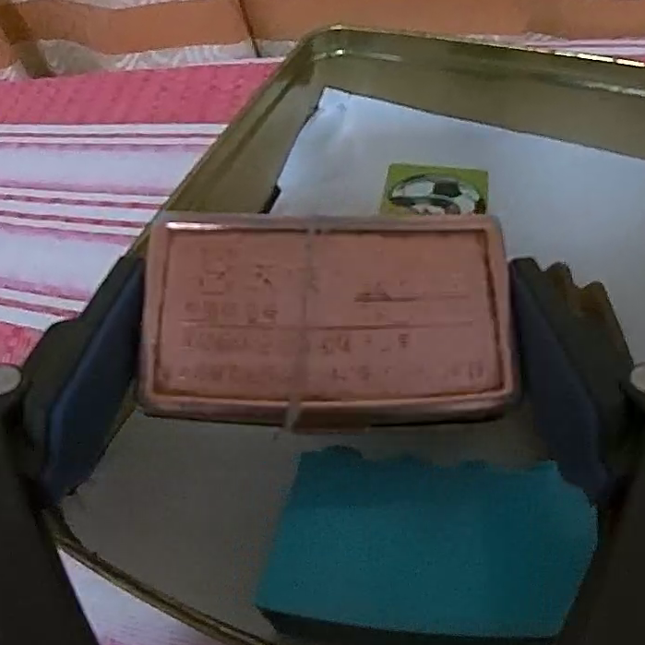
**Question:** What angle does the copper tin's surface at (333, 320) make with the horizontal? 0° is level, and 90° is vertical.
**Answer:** 16°.

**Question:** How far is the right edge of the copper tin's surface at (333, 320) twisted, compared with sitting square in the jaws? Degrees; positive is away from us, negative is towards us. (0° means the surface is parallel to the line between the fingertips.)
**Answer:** -1

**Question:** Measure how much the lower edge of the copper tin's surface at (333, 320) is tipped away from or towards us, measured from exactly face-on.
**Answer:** 18° towards us.

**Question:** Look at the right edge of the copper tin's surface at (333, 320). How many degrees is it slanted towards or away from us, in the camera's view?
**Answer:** 1° away from us.

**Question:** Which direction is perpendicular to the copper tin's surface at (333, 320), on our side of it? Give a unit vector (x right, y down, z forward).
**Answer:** x=0.00, y=-0.30, z=-0.95

